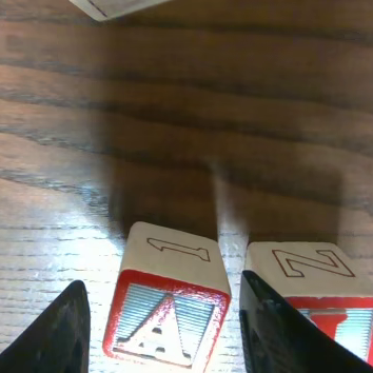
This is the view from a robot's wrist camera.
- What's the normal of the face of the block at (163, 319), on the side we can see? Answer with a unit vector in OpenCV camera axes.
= [0.05, 0.26, -0.96]
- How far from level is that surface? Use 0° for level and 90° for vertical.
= 2 degrees
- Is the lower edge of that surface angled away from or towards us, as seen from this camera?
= away from us
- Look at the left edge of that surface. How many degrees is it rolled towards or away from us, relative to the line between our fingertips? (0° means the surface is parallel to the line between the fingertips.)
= away from us by 2 degrees
